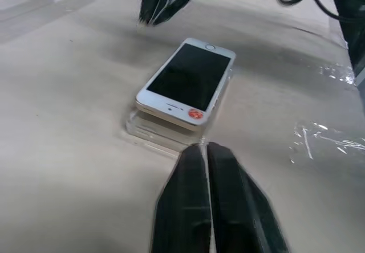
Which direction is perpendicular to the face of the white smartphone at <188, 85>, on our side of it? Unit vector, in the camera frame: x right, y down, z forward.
[0.17, -0.66, -0.73]

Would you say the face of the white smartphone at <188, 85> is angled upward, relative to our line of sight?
yes

